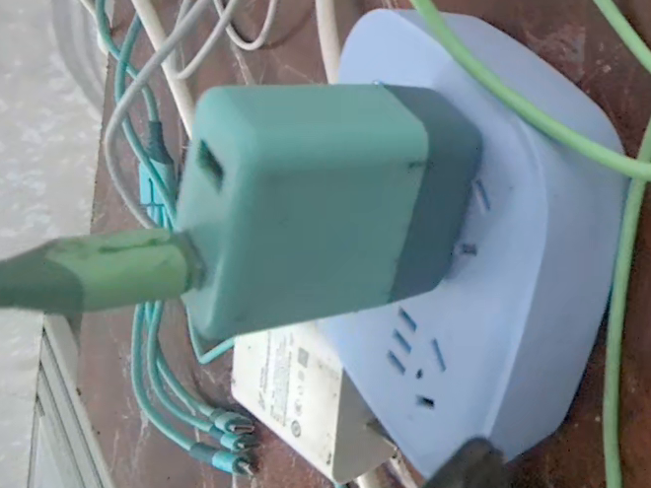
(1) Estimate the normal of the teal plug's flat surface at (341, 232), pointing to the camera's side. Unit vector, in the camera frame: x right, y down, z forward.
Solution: x=0.39, y=0.55, z=-0.74
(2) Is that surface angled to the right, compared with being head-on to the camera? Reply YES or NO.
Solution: YES
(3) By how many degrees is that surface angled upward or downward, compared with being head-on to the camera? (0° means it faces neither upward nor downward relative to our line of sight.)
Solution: 36 degrees downward
